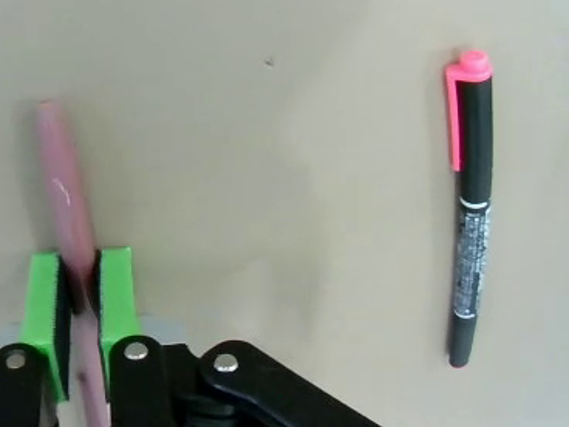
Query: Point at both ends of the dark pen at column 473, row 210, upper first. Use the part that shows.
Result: column 467, row 52 and column 458, row 367
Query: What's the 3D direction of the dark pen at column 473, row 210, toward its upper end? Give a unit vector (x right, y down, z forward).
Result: x=-0.18, y=-0.78, z=-0.60
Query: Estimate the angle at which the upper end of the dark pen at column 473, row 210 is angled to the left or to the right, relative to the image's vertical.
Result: right by 2 deg
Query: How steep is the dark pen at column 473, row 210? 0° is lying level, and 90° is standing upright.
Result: 0 deg
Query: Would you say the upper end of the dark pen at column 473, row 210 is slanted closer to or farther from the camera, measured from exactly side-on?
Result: closer
